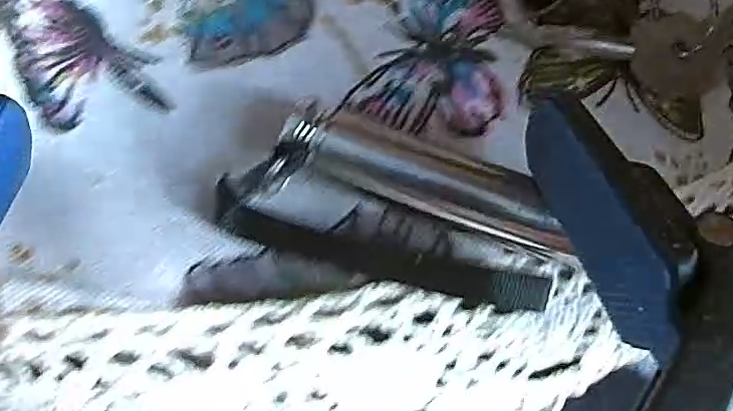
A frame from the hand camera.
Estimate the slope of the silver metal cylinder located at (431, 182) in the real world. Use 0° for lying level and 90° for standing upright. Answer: 4 degrees
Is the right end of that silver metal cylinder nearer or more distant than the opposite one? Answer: More distant
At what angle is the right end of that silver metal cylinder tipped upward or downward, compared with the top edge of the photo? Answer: Down by 21 degrees
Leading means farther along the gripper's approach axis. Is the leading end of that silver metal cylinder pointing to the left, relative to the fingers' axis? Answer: Yes
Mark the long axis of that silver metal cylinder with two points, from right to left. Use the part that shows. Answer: (578, 233) and (285, 123)
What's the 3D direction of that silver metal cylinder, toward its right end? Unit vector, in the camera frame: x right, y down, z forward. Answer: [0.92, 0.39, 0.07]
